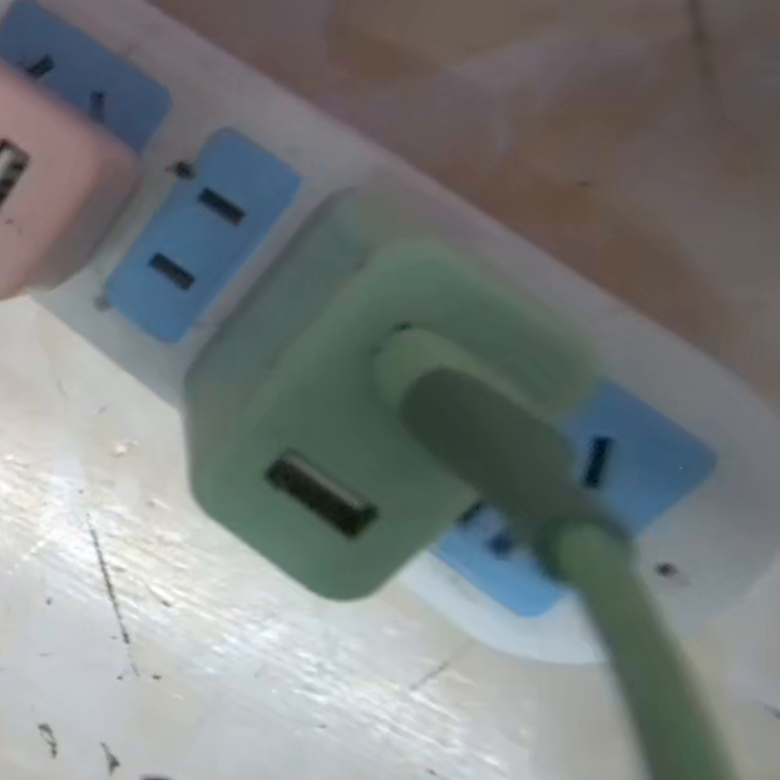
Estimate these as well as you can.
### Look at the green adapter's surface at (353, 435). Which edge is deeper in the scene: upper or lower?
The lower edge

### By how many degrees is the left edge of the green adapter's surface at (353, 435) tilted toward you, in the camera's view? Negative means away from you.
13

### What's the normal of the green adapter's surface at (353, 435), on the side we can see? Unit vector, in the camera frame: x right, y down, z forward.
(0.24, 0.24, -0.94)

